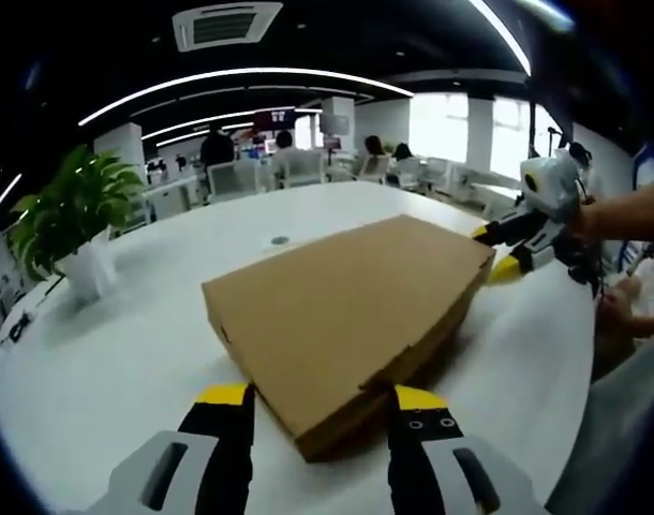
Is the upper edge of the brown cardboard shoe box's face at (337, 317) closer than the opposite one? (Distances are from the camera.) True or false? false
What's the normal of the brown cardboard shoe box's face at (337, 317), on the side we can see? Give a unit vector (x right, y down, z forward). [-0.01, -0.87, -0.49]
